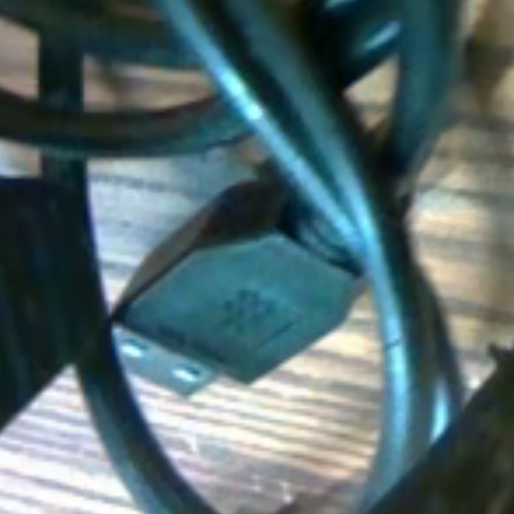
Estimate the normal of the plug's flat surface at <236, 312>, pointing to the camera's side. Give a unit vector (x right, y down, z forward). [-0.24, 0.76, -0.61]
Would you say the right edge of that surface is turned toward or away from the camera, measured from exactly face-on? Toward
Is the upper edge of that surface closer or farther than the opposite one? Closer
